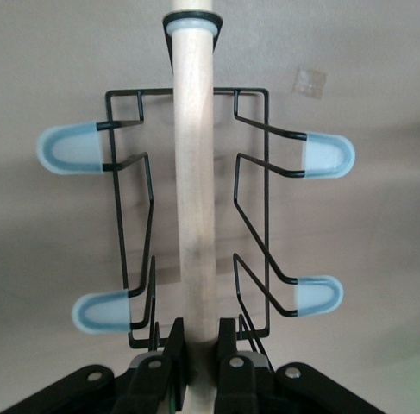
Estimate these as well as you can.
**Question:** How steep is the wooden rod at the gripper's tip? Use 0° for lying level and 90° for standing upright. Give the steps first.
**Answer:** Ends: upper (x=189, y=28); lower (x=203, y=413)
Axis, lower to upper (right, down, forward): (-0.03, -0.98, -0.19)
Up: (0.15, 0.32, -0.94)
Result: 8 deg

